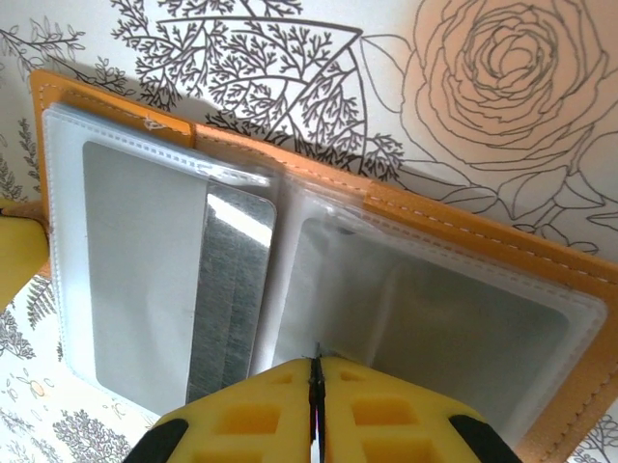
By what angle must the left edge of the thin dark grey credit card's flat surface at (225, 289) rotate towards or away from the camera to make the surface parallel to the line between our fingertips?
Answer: Turn it towards the camera by 19 degrees.
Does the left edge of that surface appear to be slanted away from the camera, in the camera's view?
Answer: Yes.
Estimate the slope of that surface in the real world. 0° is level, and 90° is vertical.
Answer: 4 degrees.
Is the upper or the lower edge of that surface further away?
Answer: The lower edge.
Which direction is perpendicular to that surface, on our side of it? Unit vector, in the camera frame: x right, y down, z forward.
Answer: [-0.32, 0.32, -0.89]
